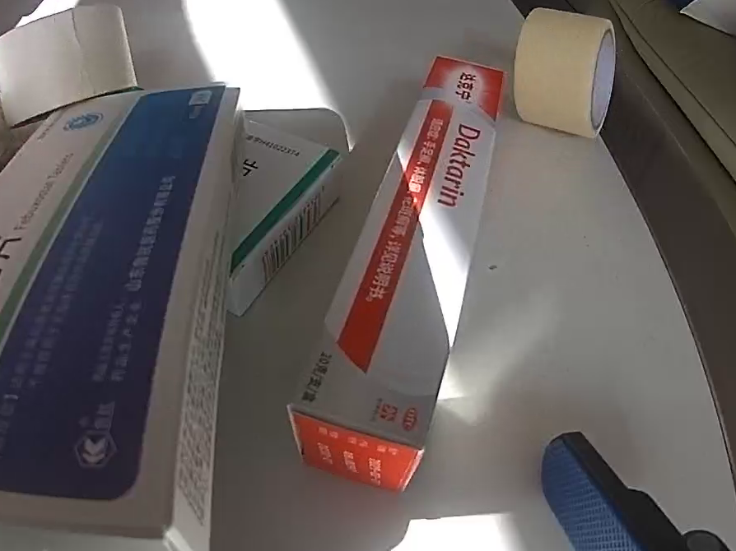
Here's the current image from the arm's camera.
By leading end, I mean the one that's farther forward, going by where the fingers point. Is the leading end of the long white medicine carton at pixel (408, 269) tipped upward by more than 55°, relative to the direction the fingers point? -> no
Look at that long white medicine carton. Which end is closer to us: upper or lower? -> the lower end
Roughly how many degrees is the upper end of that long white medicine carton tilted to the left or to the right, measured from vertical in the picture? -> 18° to the right
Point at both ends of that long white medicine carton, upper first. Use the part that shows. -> (469, 61) and (338, 474)
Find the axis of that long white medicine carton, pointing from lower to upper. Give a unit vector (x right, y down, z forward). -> x=0.29, y=-0.75, z=0.59
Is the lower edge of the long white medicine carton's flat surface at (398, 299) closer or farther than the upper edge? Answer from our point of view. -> closer
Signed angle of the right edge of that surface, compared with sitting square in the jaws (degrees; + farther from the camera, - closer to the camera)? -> -1
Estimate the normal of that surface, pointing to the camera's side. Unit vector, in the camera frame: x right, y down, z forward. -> x=0.05, y=-0.60, z=-0.80
